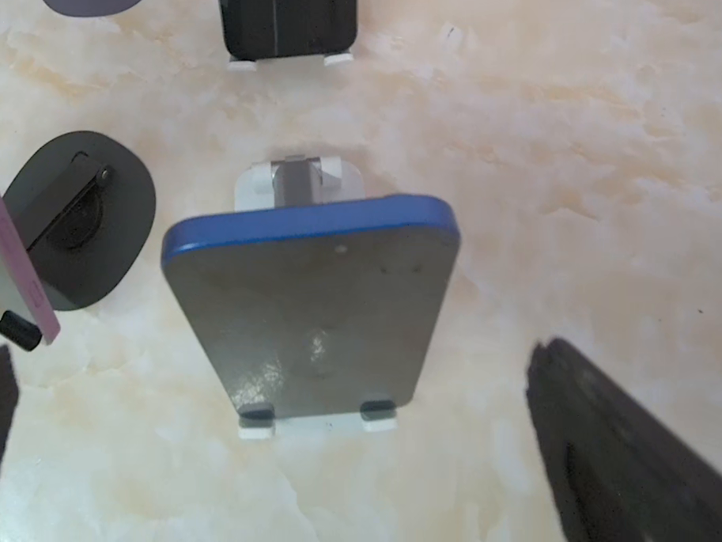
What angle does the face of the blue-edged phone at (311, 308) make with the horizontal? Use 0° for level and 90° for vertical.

72 degrees

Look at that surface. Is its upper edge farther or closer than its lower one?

Closer

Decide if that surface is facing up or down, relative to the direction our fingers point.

Down

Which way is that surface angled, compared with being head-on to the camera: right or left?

Right

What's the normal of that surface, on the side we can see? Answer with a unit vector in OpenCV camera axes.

(0.14, 0.91, -0.40)

